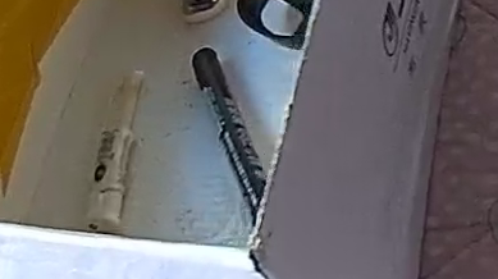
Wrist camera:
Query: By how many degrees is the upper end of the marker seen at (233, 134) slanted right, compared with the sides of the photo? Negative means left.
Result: -21
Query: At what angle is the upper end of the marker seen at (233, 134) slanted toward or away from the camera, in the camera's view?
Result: Away by 44 deg
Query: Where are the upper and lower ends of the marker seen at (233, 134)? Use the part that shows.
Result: (202, 47) and (269, 219)
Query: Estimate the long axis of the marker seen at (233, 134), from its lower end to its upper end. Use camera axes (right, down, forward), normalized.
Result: [-0.30, -0.67, 0.68]
